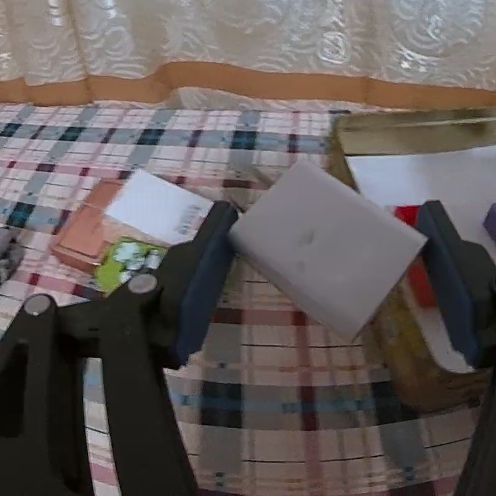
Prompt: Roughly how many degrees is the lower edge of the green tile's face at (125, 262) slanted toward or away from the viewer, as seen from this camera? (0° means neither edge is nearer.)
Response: toward by 35°

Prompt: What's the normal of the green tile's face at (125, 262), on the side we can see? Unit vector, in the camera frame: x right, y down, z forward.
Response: (-0.07, -0.58, -0.81)

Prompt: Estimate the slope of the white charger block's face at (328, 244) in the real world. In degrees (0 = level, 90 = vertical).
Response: 24°

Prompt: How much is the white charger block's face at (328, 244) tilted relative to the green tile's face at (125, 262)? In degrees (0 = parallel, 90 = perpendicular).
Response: 21°

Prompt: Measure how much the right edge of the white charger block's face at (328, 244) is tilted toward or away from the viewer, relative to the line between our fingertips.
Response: toward by 5°

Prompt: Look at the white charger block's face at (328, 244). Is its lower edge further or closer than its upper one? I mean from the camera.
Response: closer

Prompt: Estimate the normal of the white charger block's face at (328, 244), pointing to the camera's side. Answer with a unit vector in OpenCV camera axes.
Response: (-0.25, -0.28, -0.93)

